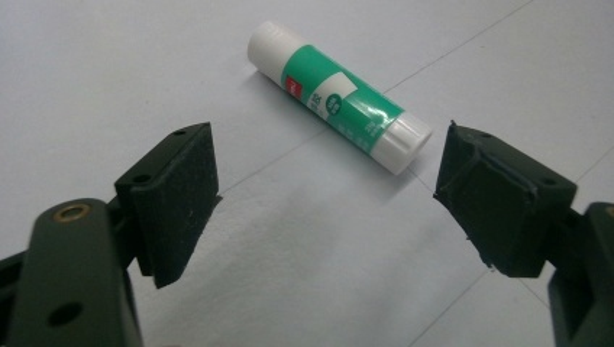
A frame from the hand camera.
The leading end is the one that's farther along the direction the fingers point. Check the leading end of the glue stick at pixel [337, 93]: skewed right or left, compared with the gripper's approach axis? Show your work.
Ends: left [255, 31]; right [416, 153]
Axis, right to left (right, down, forward): [-0.72, -0.64, 0.29]
Fingers: [0.00, -0.30, 0.95]
Result: Left

